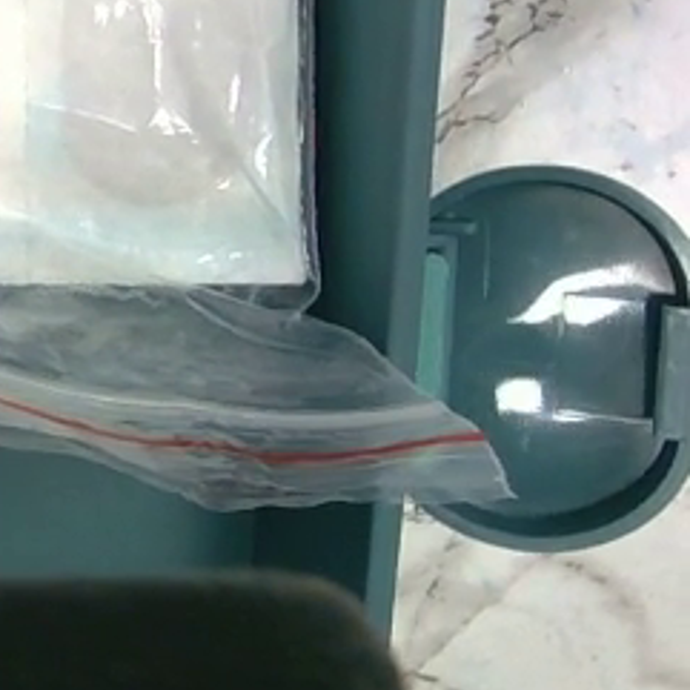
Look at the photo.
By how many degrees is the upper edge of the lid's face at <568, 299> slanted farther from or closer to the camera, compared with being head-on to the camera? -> closer to the camera by 14°
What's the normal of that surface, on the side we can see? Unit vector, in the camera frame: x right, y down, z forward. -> (-0.08, 0.28, -0.96)
